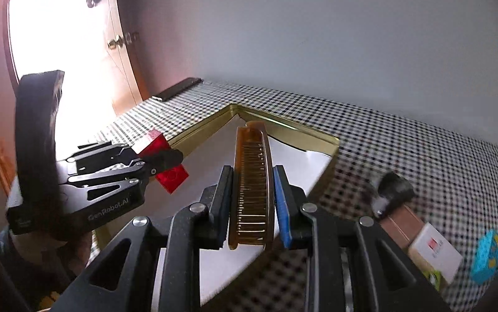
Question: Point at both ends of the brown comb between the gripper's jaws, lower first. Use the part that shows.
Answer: (x=253, y=250) and (x=252, y=121)

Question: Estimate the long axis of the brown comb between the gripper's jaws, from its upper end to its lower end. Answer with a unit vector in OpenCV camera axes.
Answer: [-0.01, 0.79, -0.61]

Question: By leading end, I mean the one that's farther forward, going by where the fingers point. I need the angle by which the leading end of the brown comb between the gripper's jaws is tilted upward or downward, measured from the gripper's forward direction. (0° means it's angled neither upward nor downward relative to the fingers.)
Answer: 27° upward

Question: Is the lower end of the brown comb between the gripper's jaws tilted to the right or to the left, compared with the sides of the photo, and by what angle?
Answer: 0°

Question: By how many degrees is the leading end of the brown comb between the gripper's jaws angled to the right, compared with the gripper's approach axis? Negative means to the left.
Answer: 0

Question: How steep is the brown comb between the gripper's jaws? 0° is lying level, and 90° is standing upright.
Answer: 9°

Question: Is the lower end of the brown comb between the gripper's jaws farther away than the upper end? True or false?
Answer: False

